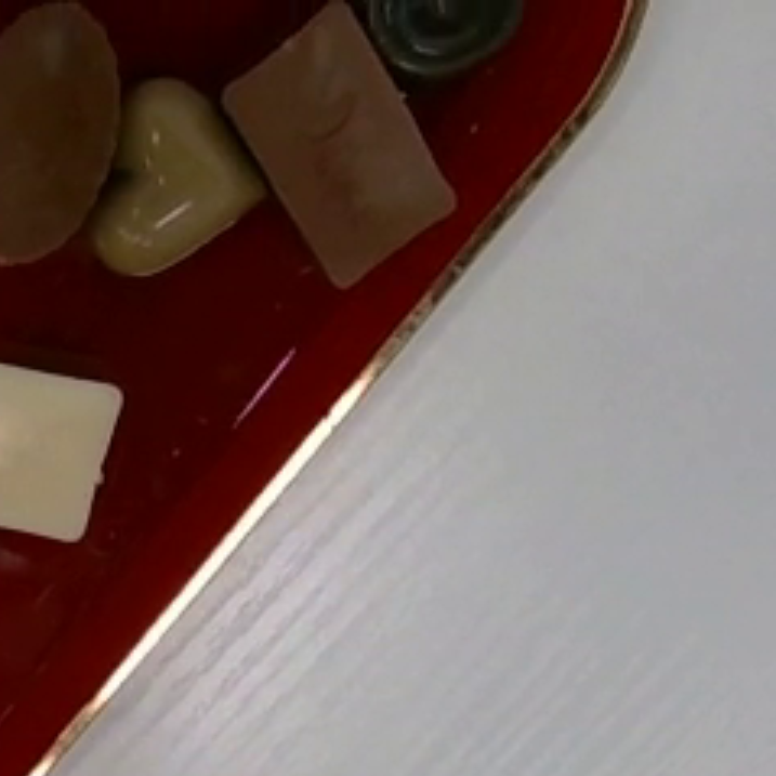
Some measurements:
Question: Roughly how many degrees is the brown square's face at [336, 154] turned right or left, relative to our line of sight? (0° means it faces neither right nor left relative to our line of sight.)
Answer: Right by 11°.

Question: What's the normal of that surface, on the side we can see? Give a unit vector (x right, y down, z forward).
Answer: [0.23, 0.18, -0.96]

